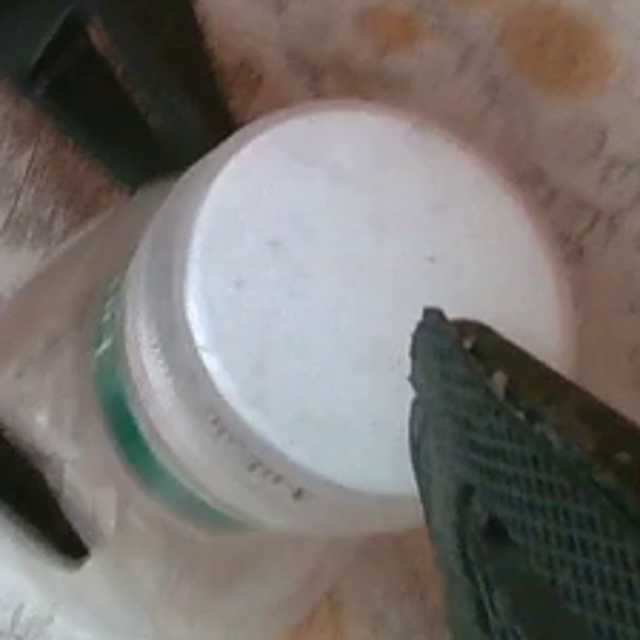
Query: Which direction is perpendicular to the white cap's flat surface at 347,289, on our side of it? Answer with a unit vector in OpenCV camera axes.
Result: [0.32, -0.21, -0.93]
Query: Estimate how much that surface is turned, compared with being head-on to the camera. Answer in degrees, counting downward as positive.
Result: -14
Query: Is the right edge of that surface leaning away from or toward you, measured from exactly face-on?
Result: Away.
